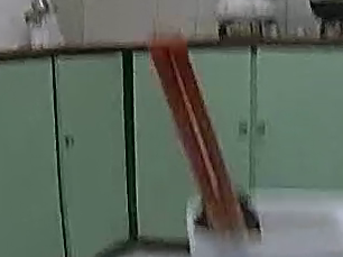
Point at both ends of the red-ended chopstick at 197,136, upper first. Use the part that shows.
165,37 and 230,236
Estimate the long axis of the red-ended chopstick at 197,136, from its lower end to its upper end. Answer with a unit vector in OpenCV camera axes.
(-0.29, -0.82, -0.49)
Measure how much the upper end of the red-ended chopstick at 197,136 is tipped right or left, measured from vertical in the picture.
18 deg left.
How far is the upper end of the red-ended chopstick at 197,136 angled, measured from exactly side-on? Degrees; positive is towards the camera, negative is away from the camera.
31
